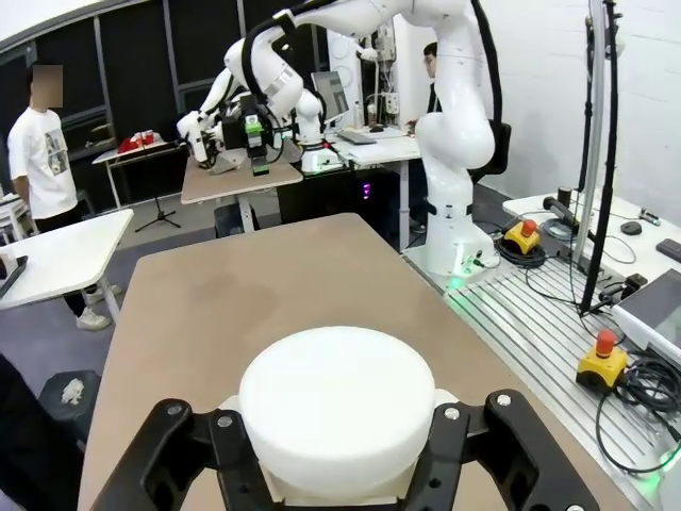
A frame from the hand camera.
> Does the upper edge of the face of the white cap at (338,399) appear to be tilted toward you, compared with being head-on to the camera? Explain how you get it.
Normal (right, down, forward): [-0.08, -0.92, -0.39]
Result: no
